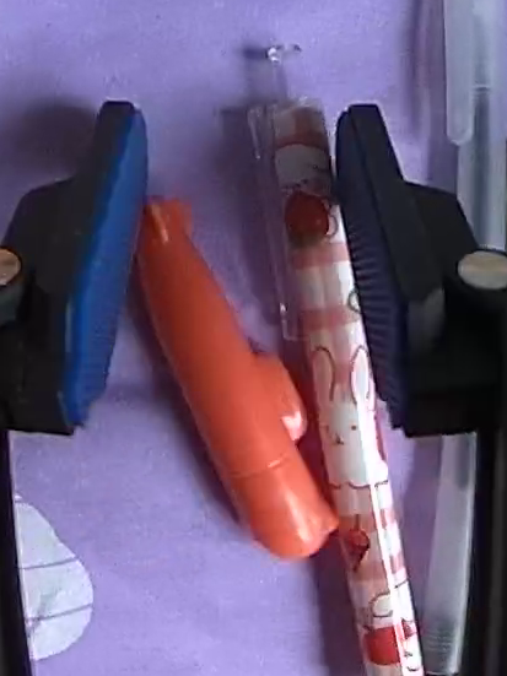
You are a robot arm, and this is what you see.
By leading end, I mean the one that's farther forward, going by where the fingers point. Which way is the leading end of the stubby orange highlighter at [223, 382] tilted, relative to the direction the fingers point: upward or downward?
Upward
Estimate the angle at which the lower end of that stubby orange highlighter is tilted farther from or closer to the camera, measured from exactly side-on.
Farther from the camera by 6 deg
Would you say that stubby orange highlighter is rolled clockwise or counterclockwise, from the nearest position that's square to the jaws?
Counterclockwise
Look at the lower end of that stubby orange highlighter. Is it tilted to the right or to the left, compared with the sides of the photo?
To the right
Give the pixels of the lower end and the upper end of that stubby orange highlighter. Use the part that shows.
[312, 556] and [144, 200]
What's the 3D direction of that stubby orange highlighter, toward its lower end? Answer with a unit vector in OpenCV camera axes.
x=0.40, y=0.91, z=0.05
